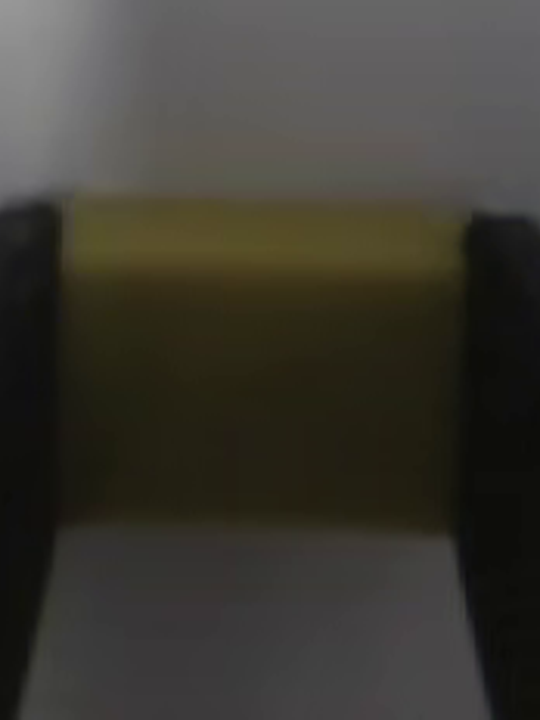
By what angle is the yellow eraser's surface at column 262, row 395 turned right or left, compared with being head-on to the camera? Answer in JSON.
{"direction": "right", "degrees": 3}

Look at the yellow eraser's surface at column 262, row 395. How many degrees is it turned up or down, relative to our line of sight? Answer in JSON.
{"direction": "down", "degrees": 20}

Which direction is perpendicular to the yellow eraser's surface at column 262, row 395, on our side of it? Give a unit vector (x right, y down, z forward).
[0.05, 0.32, -0.94]

